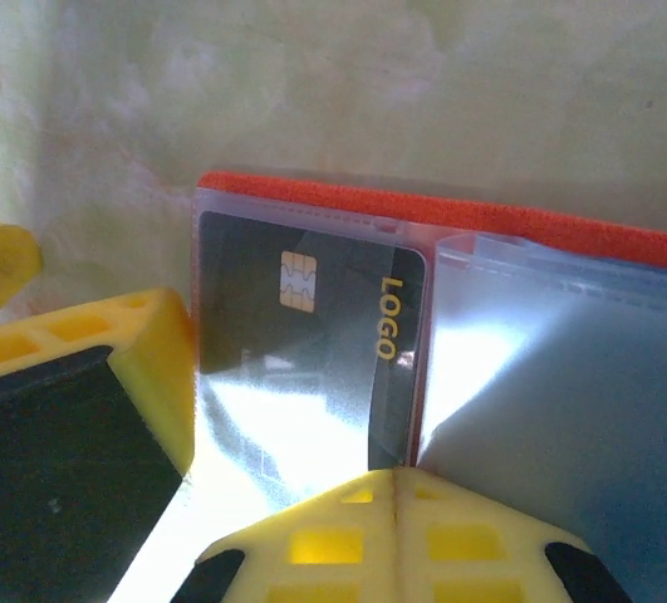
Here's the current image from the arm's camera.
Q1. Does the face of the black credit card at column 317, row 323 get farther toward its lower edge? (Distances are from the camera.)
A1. Yep

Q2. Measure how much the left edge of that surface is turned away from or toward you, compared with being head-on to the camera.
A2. 41 deg away from me

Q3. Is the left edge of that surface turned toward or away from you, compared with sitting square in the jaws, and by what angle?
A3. 32 deg away from me

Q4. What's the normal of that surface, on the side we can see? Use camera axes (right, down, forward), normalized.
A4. [-0.61, 0.22, -0.76]

